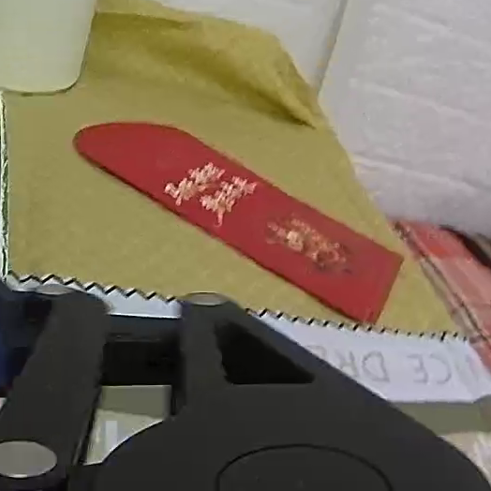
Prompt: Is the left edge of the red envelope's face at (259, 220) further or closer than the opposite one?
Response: closer

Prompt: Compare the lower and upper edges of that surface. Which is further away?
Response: upper

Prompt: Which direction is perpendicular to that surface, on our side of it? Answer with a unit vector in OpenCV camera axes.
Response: x=0.36, y=-0.81, z=-0.47

